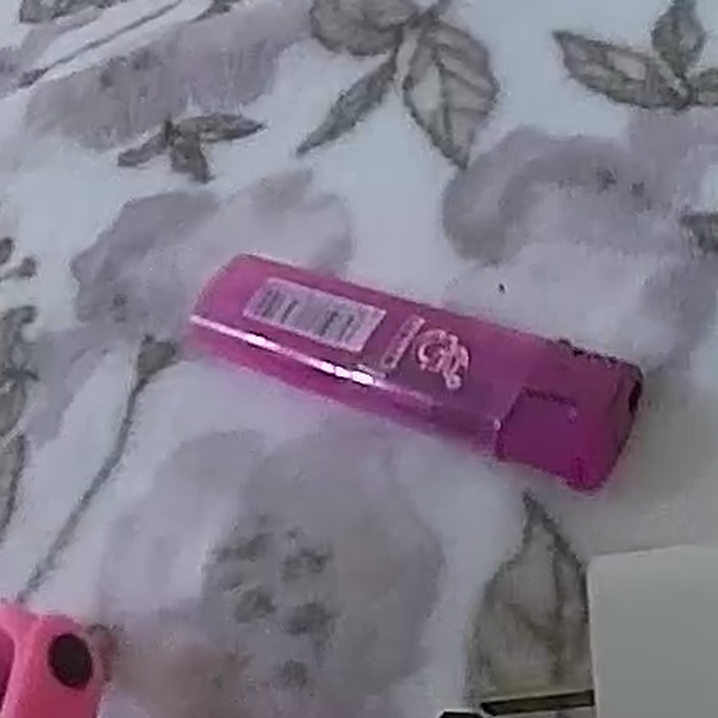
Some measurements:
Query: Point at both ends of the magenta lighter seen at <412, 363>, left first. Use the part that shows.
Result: <200, 288> and <626, 438>
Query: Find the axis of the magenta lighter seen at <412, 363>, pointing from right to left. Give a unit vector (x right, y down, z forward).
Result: [-0.77, -0.28, 0.58]
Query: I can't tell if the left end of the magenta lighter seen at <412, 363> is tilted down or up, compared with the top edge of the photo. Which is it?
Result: Up
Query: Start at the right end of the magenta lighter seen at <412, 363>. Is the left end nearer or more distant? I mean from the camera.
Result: More distant
